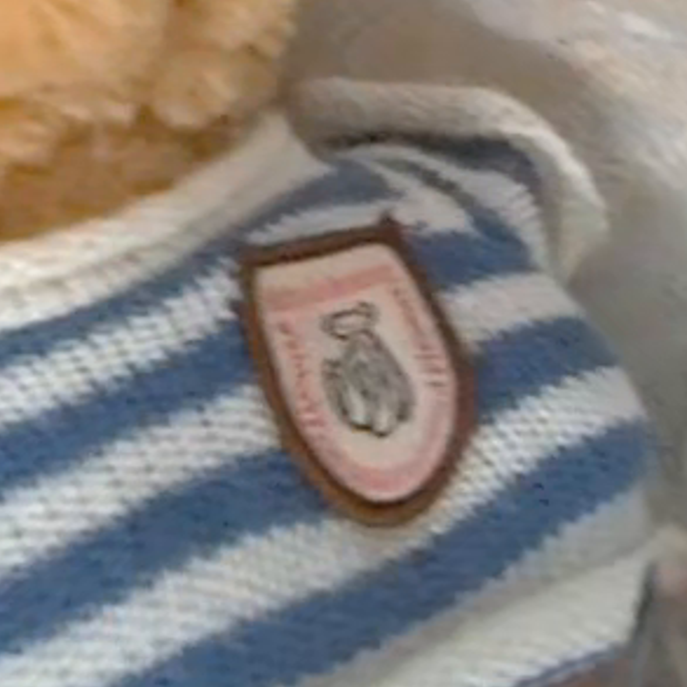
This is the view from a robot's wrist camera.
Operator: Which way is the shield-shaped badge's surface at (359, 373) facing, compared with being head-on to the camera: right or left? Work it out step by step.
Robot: Normal (right, down, forward): x=0.42, y=-0.36, z=-0.84
Result: Right.
